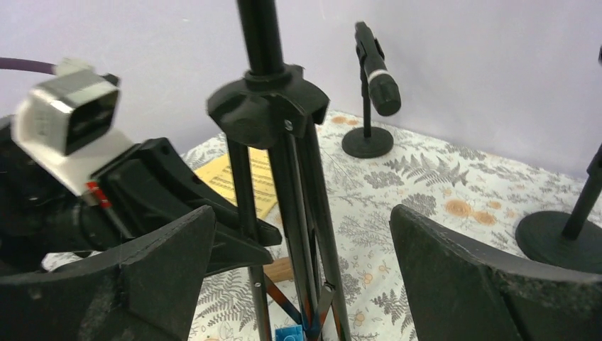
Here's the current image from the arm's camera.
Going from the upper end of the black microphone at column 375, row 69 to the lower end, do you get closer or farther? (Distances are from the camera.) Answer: Closer
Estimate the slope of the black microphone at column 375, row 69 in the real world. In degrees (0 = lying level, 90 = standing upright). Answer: 19°
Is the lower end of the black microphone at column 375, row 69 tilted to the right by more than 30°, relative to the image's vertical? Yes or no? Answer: No
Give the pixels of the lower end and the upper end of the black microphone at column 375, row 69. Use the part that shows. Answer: column 391, row 115 and column 359, row 21
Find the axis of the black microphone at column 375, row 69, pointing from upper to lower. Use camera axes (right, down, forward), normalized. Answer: (0.08, 0.82, -0.57)
